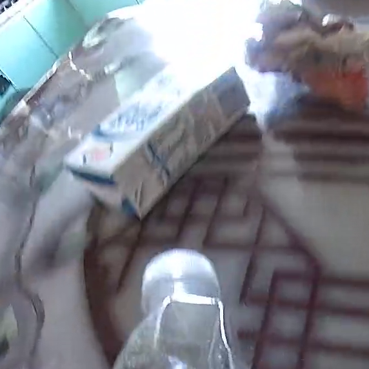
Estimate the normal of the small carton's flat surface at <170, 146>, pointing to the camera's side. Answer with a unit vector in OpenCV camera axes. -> x=0.70, y=0.25, z=-0.67
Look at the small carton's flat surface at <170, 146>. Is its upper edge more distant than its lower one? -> no
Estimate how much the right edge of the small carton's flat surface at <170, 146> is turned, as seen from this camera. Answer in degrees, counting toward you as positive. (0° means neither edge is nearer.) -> -43
